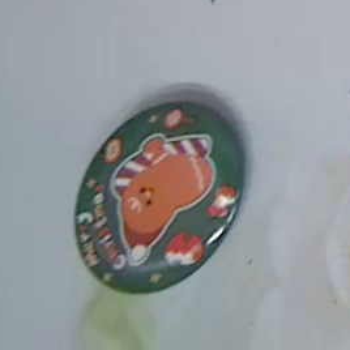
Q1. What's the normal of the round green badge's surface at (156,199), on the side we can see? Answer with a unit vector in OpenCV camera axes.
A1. x=-0.57, y=0.19, z=-0.80

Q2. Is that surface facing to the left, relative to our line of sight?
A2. yep

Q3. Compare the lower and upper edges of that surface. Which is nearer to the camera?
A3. upper

